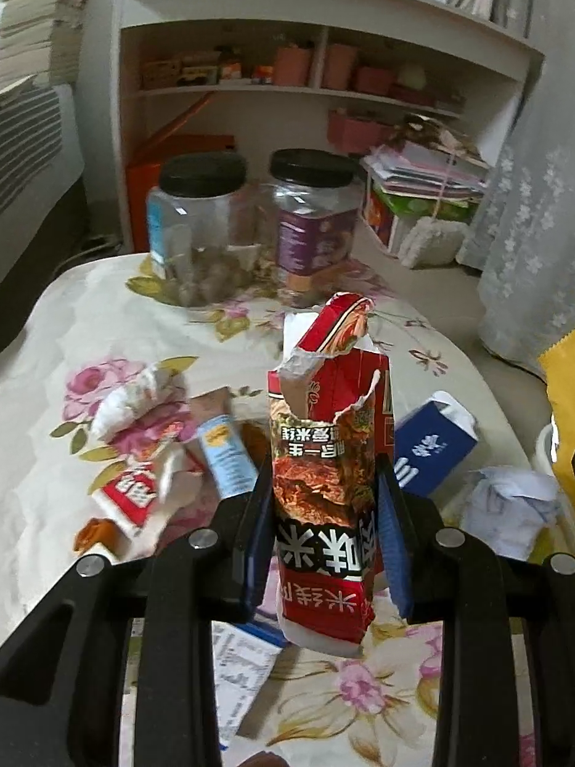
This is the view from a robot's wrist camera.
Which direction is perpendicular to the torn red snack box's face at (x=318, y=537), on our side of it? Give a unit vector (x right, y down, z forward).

[-0.29, -0.01, -0.96]

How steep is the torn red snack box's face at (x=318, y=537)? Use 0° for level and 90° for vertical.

44 deg

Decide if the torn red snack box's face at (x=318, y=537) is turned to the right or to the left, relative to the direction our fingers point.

left

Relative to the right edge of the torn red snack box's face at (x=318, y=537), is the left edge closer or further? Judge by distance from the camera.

further

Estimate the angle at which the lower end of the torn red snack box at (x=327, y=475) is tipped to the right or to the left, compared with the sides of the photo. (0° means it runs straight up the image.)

left by 2 deg

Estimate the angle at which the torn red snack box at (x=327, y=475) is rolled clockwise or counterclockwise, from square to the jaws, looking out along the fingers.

CW by 2 deg

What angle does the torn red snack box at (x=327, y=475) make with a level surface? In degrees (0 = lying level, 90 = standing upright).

34 deg

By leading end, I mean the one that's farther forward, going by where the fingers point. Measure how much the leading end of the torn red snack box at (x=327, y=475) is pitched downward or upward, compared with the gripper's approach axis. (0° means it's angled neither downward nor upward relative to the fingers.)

up by 67 deg

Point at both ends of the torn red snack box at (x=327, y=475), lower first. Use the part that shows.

(x=320, y=655) and (x=333, y=293)

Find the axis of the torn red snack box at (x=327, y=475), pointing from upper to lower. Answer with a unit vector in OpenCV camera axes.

[-0.05, 0.99, -0.11]

